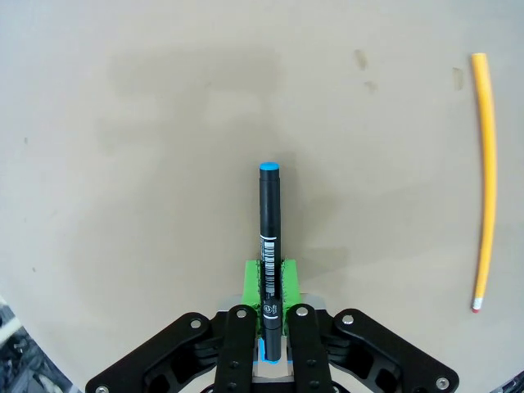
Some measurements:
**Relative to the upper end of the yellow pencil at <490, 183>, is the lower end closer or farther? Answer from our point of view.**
Farther

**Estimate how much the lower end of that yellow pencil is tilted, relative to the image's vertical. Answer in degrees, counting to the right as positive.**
0

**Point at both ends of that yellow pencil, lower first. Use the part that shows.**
<475, 312> and <477, 53>

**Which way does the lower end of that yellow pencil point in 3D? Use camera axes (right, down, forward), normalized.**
x=0.29, y=0.89, z=0.34

